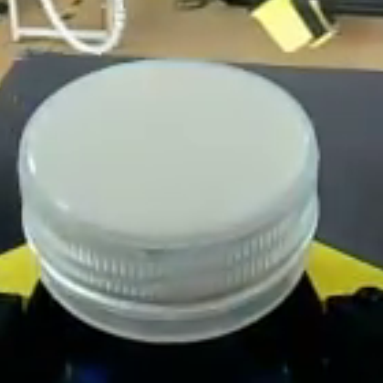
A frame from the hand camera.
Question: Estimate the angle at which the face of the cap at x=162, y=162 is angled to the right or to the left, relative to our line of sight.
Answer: 4° to the left

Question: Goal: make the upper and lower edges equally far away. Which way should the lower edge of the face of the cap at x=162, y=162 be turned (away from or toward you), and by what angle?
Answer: turn it 41° away from me

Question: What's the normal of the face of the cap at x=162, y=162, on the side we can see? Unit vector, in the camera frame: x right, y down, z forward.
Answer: x=-0.01, y=-0.61, z=-0.79

